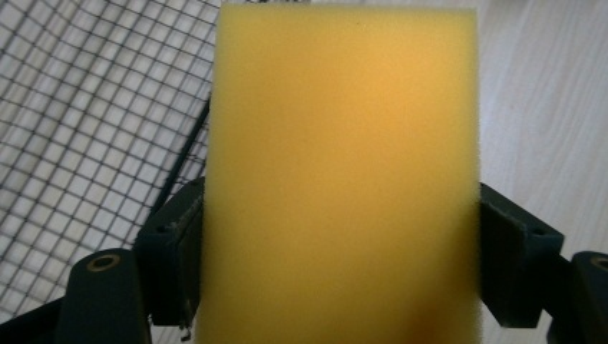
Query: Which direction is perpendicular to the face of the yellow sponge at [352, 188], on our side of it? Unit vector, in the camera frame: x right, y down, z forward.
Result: x=0.02, y=-0.04, z=-1.00
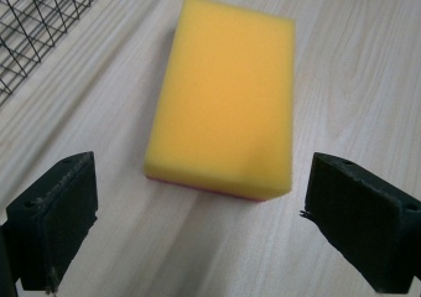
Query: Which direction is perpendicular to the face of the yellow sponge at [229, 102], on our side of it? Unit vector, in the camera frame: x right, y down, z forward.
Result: x=0.22, y=-0.31, z=-0.93
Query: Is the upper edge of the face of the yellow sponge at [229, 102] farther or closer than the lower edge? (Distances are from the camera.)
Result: farther
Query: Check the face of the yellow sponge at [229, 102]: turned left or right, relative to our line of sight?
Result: right
